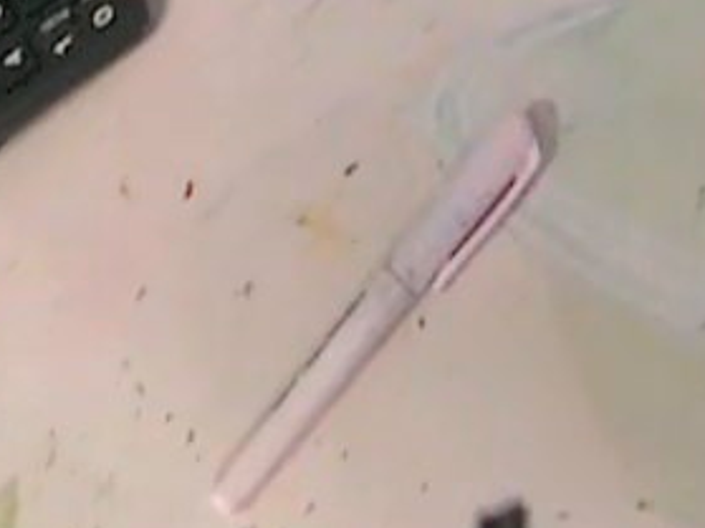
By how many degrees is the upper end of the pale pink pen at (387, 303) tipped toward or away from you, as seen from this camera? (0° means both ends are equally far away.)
0 degrees

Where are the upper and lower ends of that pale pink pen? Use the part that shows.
(553, 108) and (214, 506)

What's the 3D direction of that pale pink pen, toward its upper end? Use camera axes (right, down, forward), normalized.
[0.69, -0.72, 0.00]

